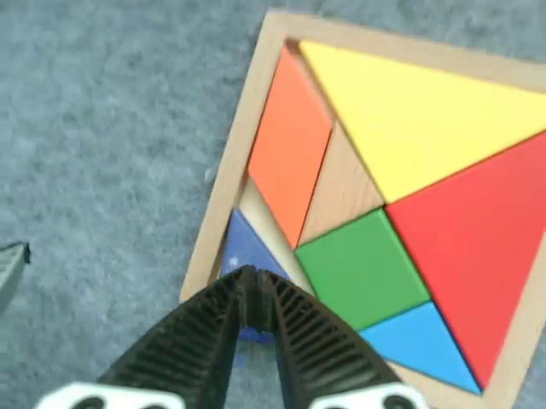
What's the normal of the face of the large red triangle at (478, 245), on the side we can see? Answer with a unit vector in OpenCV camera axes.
[-0.22, -0.01, -0.98]
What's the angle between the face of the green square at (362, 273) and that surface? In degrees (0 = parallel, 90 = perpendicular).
1°
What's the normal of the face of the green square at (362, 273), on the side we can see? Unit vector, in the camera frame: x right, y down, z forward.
[-0.24, -0.02, -0.97]
